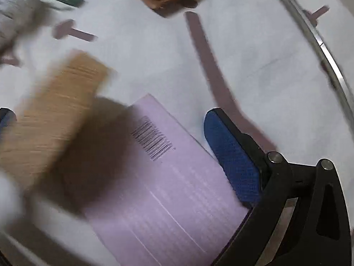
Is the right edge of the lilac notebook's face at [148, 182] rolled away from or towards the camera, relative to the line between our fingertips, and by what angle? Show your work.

Normal (right, down, forward): (0.05, -0.29, -0.96)
Line between the fingertips: (0.96, -0.05, 0.29)
Result: 13° towards.

